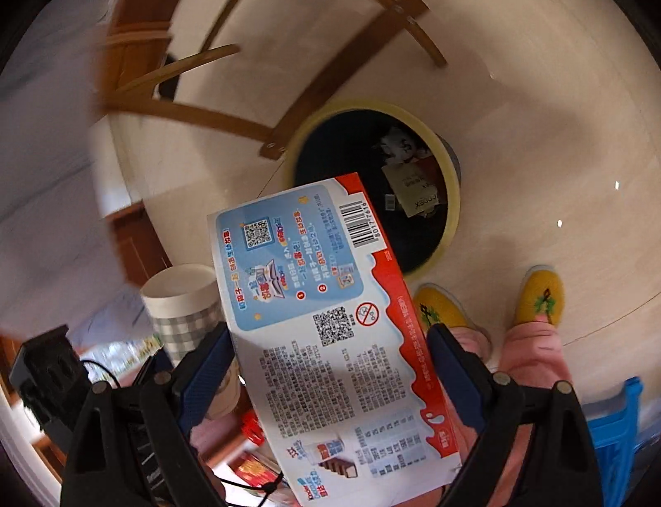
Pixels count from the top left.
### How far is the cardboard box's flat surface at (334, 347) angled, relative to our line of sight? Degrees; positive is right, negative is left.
2

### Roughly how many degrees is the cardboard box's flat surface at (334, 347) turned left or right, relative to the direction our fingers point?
right by 1 degree

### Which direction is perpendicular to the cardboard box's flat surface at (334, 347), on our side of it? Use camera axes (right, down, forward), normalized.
x=0.01, y=-0.33, z=-0.95

